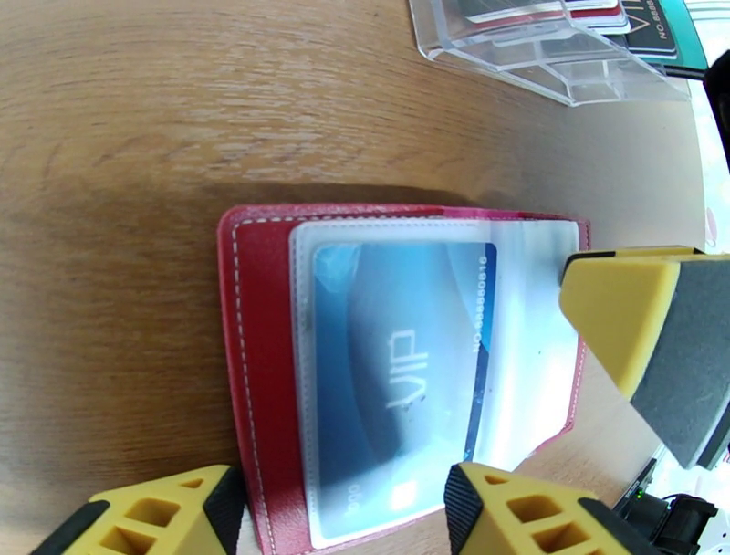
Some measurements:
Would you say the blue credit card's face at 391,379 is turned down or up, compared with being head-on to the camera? Down.
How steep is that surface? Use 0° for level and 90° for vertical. 2 degrees.
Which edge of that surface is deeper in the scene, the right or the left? The right edge.
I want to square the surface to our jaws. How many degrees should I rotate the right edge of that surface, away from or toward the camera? Turn it 24 degrees toward the camera.
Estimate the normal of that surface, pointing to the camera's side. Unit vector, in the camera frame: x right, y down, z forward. x=0.46, y=0.11, z=-0.88
